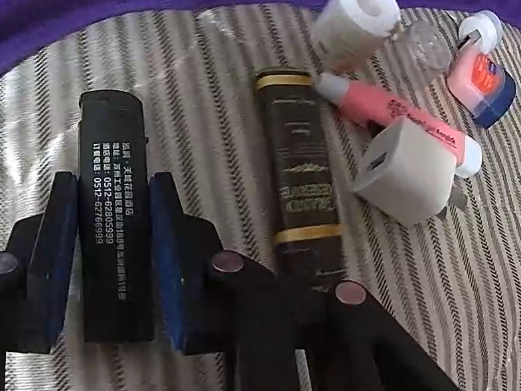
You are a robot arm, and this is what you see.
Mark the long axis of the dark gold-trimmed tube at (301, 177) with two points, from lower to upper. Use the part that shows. (314, 289) and (280, 66)
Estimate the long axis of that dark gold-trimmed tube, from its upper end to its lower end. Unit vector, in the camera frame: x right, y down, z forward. x=0.12, y=0.96, z=-0.23
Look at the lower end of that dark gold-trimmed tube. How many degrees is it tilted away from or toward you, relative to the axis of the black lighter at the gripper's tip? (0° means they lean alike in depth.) 2 degrees toward
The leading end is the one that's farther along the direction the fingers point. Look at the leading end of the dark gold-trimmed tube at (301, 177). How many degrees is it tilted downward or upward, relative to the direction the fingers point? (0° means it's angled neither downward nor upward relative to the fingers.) 44 degrees up
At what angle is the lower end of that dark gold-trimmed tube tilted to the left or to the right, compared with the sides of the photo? 9 degrees right
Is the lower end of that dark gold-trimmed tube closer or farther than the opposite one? Closer
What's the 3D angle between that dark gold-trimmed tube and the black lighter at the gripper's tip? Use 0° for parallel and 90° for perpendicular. 3 degrees
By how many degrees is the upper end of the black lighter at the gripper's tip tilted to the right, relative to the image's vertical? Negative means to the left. -3
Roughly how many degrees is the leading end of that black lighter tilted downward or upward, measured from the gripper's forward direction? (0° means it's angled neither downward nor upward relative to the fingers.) 44 degrees up
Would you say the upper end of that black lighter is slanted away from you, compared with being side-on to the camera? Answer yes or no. Yes
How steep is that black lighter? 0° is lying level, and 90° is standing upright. 0 degrees
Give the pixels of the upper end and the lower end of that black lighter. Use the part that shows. (108, 89) and (120, 343)
